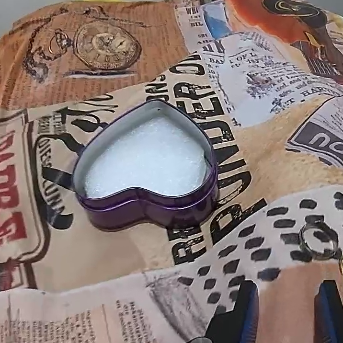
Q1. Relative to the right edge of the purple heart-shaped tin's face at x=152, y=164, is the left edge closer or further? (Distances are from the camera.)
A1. further

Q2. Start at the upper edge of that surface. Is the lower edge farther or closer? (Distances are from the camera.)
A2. closer

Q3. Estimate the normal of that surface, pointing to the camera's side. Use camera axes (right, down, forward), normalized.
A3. (-0.18, -0.63, -0.76)

